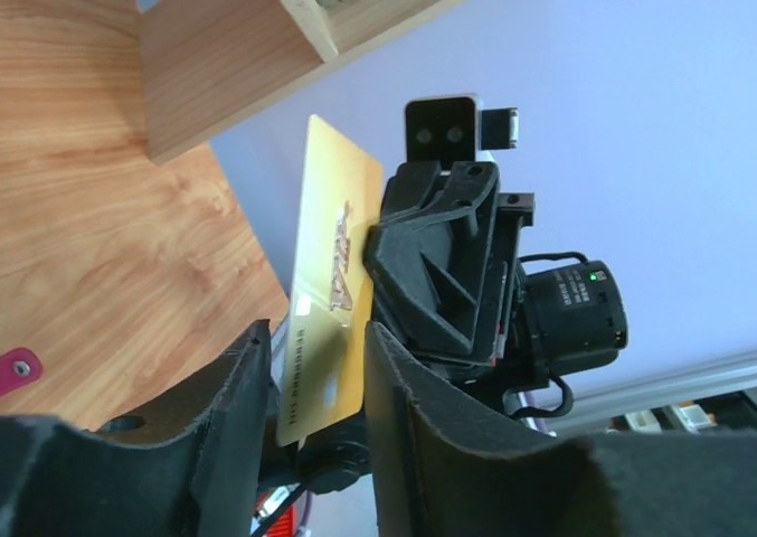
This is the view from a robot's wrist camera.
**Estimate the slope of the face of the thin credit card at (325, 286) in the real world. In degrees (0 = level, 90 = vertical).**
25°.

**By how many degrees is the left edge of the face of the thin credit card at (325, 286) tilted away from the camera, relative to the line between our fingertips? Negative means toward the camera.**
-58

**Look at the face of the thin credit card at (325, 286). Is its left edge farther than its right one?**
Nope.

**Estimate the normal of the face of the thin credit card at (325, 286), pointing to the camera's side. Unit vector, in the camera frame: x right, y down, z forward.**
x=0.91, y=0.07, z=-0.40

